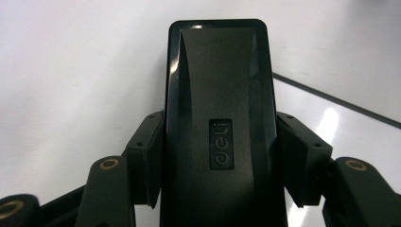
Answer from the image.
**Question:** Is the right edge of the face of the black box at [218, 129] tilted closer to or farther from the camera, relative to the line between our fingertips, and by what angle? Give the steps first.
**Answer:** Normal (right, down, forward): x=-0.02, y=-0.24, z=-0.97
Line between the fingertips: x=1.00, y=0.00, z=0.00
Result: 1 degree closer

